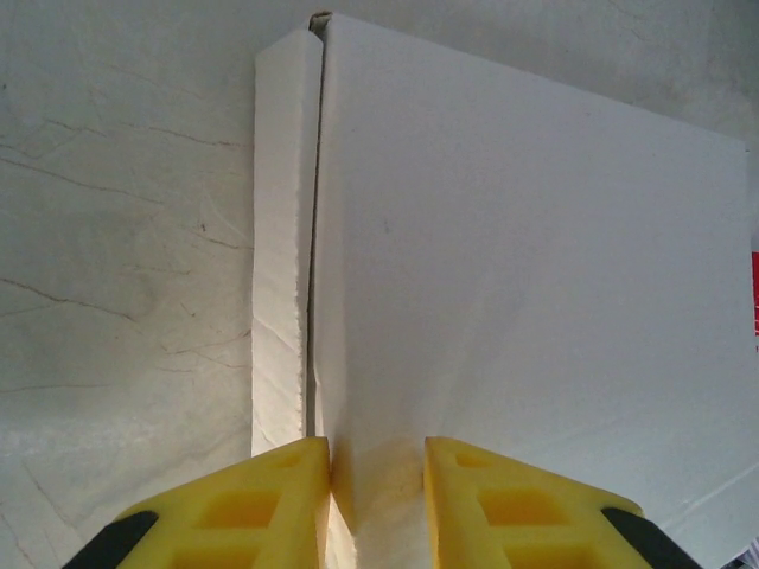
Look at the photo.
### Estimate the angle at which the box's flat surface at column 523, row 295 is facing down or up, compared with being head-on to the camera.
4° down

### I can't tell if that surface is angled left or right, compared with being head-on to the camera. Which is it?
right

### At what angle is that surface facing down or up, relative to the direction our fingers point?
24° up

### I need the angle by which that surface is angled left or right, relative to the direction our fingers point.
35° right

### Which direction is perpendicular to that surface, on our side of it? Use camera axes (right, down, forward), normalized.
x=0.55, y=0.02, z=-0.83

